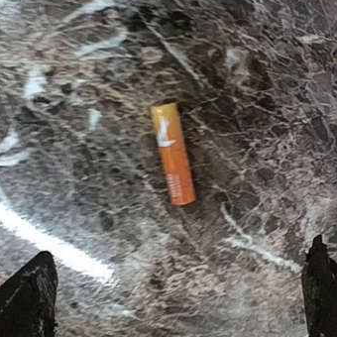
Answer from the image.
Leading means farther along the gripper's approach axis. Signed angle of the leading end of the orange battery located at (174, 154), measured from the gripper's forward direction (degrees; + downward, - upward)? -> -69
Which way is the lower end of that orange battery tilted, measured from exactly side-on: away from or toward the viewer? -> Away from the viewer
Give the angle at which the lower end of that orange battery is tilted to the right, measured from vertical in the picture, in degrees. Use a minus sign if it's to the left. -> 13
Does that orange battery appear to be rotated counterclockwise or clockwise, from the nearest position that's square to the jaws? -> Counterclockwise
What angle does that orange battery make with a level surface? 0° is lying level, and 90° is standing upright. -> 1 degree
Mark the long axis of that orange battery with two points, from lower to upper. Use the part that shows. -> (186, 204) and (162, 104)
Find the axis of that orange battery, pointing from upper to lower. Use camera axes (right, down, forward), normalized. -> (0.22, 0.94, 0.26)
